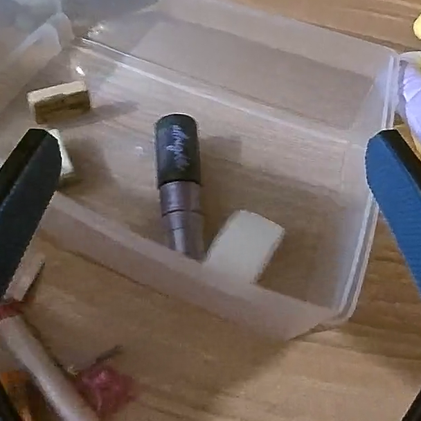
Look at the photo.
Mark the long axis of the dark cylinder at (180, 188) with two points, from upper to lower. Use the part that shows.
(174, 114) and (188, 261)
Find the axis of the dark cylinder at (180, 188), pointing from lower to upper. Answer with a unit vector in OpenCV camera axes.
x=-0.11, y=-0.96, z=0.24
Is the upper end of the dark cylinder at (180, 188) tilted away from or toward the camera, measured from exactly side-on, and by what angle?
Away by 18 deg
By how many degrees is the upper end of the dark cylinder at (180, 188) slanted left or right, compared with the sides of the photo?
Left by 5 deg
